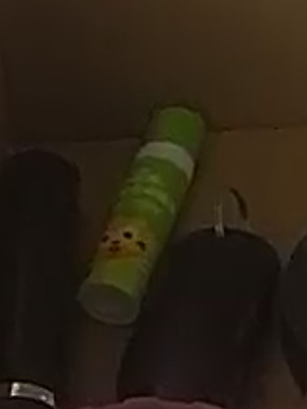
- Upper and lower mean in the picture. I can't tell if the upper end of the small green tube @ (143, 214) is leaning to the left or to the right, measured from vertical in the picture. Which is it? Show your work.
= Ends: upper (186, 108); lower (99, 321)
Result: To the right.
